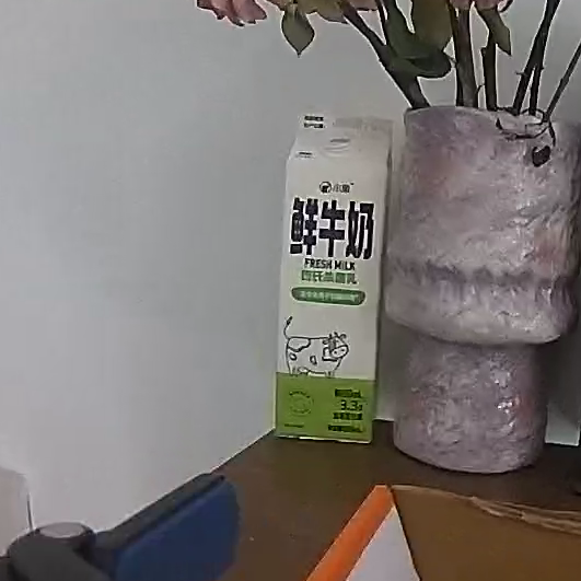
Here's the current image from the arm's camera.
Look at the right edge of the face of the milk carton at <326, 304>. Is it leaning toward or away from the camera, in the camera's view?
Toward.
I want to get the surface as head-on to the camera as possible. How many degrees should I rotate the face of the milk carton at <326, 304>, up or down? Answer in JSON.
{"turn": "up", "degrees": 9}
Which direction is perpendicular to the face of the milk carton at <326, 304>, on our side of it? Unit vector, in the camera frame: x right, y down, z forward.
x=-0.19, y=0.13, z=-0.97
